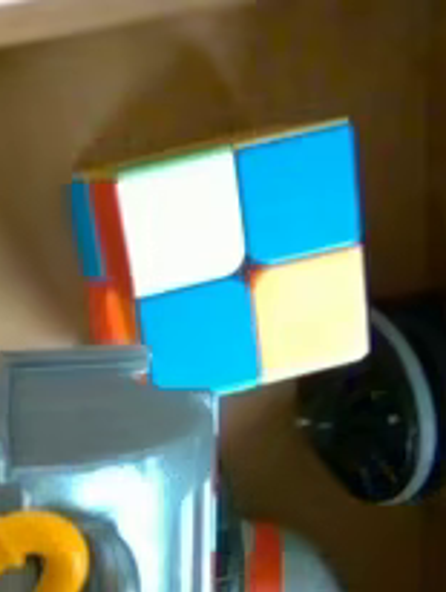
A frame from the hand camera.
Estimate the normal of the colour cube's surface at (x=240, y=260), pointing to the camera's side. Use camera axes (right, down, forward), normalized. x=0.36, y=0.15, z=-0.92
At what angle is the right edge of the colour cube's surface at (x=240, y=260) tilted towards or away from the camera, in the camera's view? away by 22°
